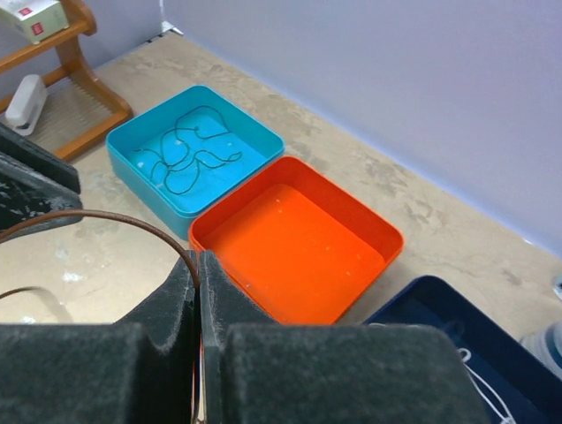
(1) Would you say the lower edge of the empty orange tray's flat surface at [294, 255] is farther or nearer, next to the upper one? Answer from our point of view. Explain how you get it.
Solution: Normal (right, down, forward): x=0.15, y=-0.57, z=-0.80
Result: nearer
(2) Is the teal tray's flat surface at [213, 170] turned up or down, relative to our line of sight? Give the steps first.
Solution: Normal (right, down, forward): x=0.15, y=-0.57, z=-0.80
Result: up
